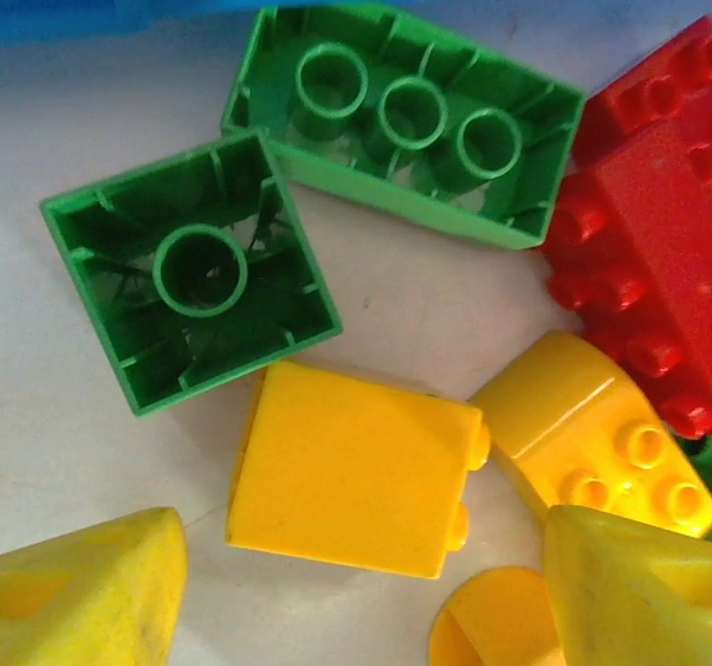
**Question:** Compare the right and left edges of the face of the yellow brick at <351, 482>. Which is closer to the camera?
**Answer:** the left edge

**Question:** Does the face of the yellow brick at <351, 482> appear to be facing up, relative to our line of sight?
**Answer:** no

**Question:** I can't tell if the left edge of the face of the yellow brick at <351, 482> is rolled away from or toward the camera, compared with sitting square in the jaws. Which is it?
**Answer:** toward the camera

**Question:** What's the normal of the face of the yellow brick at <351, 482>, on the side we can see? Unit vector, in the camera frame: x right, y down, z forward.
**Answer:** (0.18, 0.08, -0.98)

